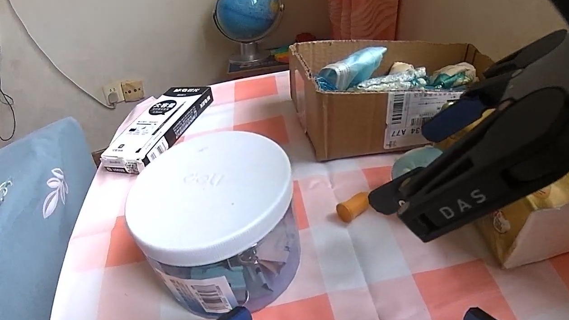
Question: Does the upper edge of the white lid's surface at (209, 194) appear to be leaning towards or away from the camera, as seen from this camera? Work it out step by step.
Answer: Normal (right, down, forward): [-0.10, -0.79, -0.60]
Result: away

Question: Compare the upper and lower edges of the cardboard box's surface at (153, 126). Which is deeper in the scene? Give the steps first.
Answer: Normal (right, down, forward): [-0.07, -0.79, -0.60]
Result: upper

